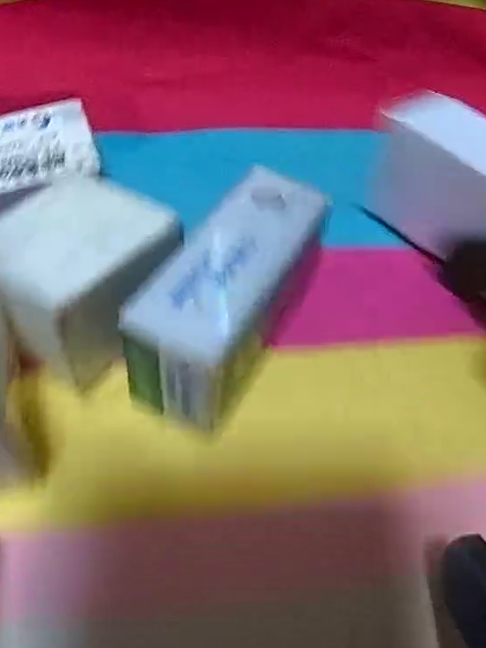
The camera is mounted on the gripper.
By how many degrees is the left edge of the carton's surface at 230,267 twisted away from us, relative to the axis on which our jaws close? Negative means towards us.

-3

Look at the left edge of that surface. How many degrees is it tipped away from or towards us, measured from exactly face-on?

towards by 7 deg

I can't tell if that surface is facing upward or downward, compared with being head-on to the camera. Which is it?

up

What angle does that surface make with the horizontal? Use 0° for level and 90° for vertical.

0 deg

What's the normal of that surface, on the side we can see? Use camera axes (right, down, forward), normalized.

(0.10, -0.64, -0.76)

